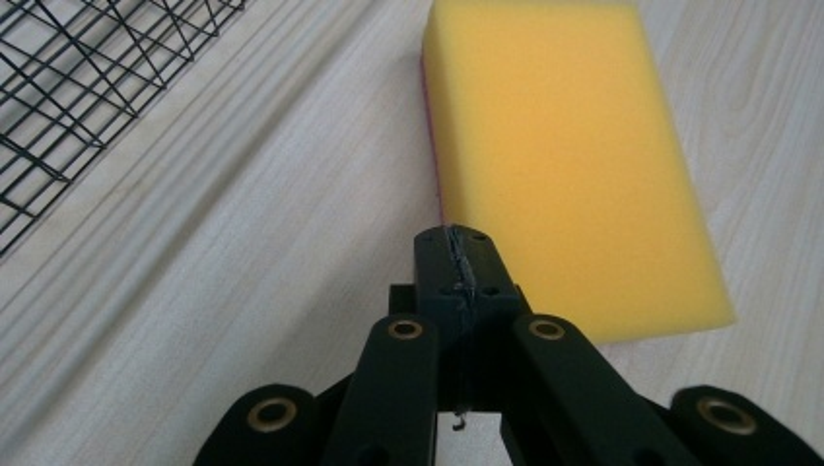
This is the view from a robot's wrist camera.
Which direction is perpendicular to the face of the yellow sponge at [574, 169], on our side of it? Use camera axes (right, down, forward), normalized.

(0.13, -0.23, -0.97)

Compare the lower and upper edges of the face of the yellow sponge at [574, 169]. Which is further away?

upper

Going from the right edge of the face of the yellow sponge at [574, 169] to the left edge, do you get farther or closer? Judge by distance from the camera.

closer

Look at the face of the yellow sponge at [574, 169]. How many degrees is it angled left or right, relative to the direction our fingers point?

9° right

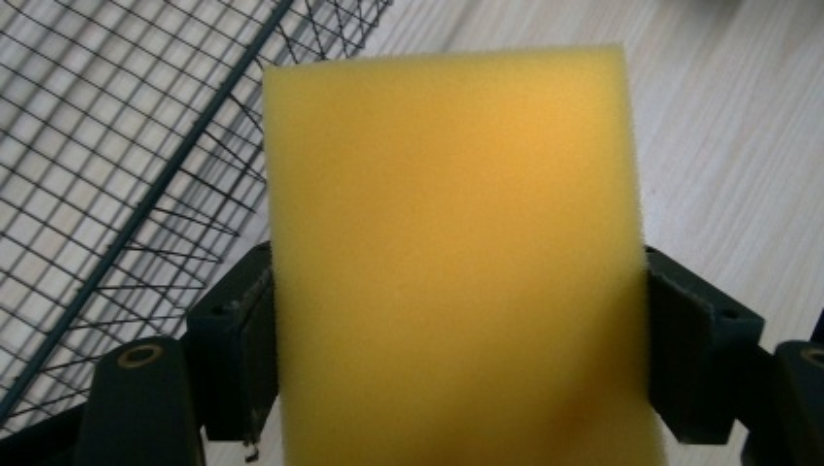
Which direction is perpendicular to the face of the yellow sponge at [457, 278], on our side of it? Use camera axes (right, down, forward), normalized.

(0.01, -0.01, -1.00)

